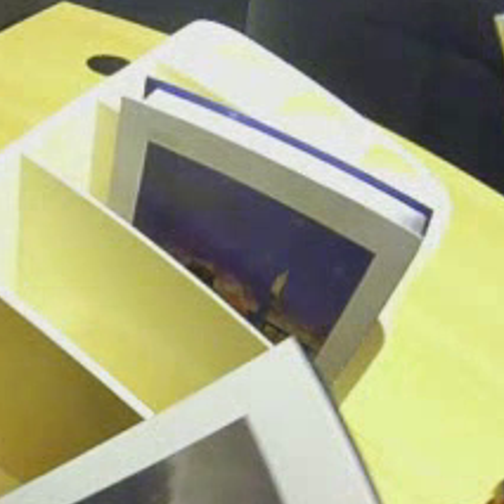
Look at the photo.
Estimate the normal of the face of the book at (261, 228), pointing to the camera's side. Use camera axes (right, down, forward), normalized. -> (-0.39, 0.51, -0.77)
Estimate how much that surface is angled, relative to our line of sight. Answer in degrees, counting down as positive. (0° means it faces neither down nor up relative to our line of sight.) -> 32
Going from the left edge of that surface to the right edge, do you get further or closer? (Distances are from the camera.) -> Closer
